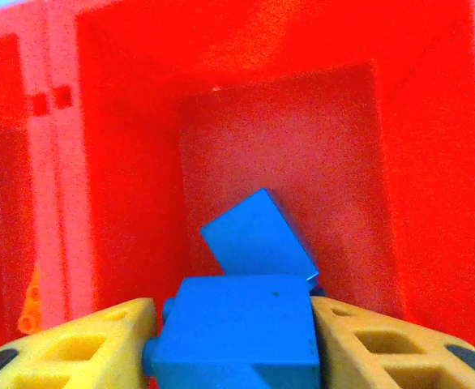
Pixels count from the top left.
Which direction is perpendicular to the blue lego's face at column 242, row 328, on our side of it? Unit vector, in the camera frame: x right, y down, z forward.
[-0.11, -0.90, -0.42]
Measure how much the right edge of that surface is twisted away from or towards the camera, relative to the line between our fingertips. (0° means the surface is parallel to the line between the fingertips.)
towards by 6 deg
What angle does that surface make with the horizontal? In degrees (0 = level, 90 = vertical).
63 deg
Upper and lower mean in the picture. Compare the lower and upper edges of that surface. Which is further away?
upper
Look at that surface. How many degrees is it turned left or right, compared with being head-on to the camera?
left by 7 deg
